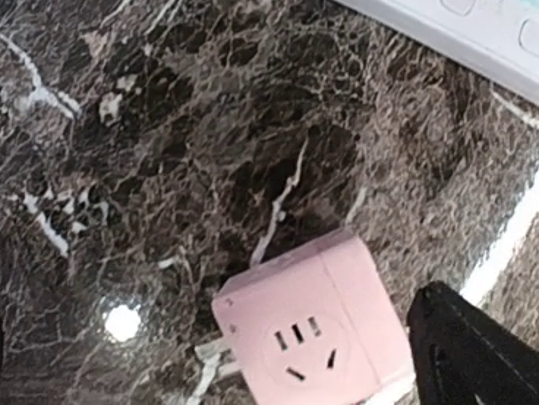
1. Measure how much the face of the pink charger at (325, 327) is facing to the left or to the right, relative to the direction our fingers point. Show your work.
Normal (right, down, forward): (-0.04, 0.01, -1.00)
Fingers: (-0.11, -0.65, 0.75)
Result: 12 deg left
